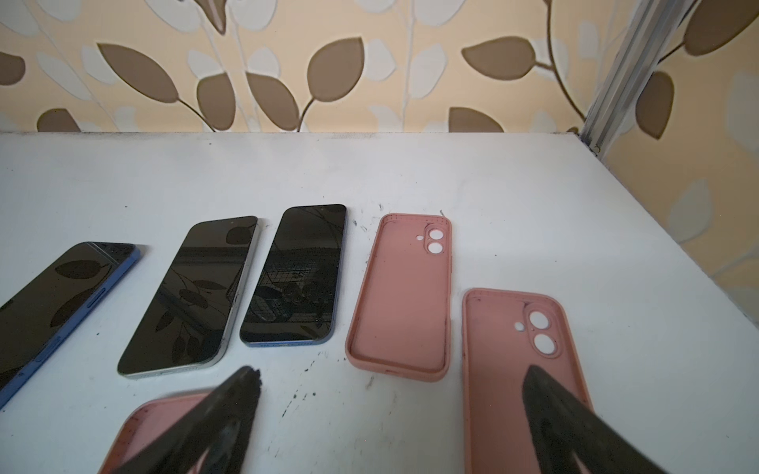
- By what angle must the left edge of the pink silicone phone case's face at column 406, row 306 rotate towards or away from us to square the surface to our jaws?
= turn it towards us by 2°
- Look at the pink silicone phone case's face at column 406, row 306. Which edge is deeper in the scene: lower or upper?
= upper
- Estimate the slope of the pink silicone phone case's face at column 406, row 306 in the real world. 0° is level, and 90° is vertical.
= 1°
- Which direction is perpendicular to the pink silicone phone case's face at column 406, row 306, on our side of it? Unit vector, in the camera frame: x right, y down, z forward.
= x=-0.06, y=-0.70, z=-0.71
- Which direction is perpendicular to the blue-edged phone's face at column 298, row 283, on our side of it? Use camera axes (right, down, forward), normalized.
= x=-0.06, y=-0.69, z=-0.72
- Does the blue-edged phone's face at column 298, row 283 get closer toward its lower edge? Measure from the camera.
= yes
